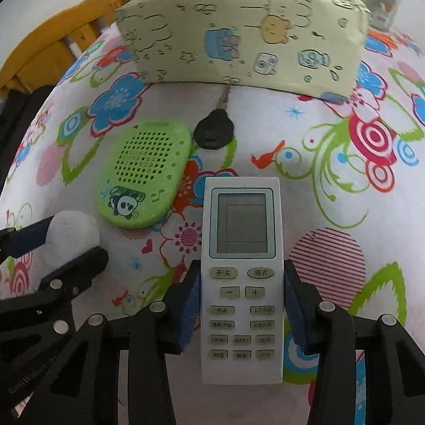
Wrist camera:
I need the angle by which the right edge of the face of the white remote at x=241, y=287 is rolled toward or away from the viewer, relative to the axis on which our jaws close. 0 degrees
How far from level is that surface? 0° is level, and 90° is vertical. 3 degrees
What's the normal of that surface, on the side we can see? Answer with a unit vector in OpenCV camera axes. [-0.13, -0.30, -0.94]
